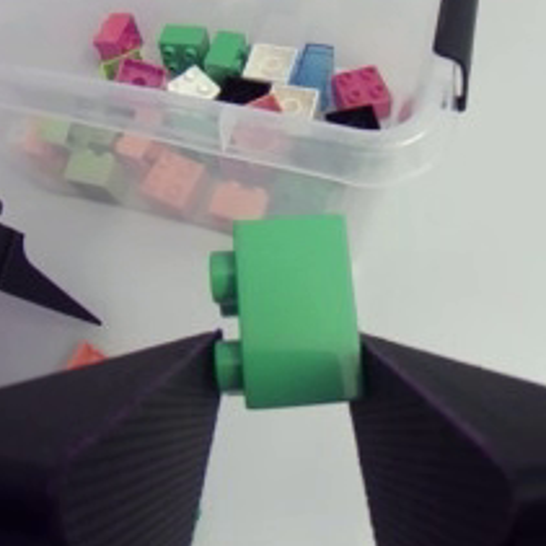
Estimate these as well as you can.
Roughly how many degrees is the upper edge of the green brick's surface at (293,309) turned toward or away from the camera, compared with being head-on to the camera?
away from the camera by 6 degrees
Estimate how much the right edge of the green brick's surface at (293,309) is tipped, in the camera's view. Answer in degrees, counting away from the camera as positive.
0
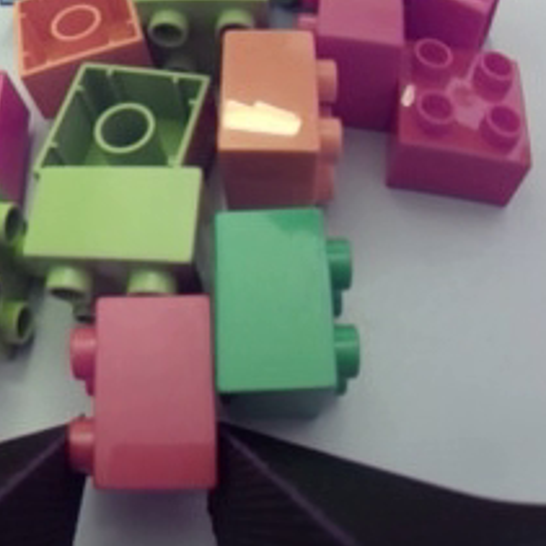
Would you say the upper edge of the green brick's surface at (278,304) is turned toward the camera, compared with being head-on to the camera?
nope
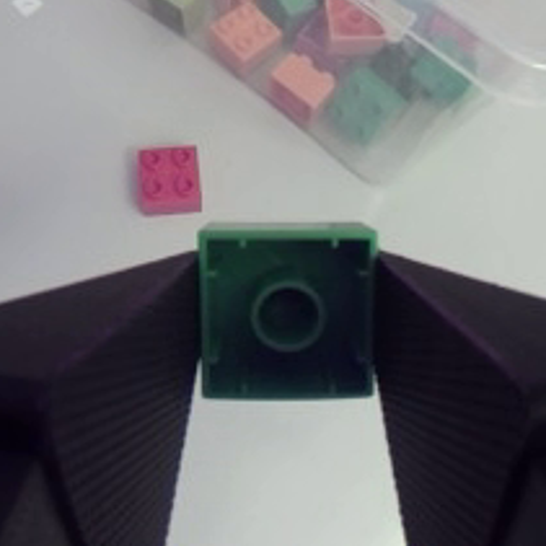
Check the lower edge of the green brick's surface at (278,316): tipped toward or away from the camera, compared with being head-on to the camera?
away from the camera
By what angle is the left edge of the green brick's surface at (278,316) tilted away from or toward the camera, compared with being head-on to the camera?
away from the camera by 1 degree
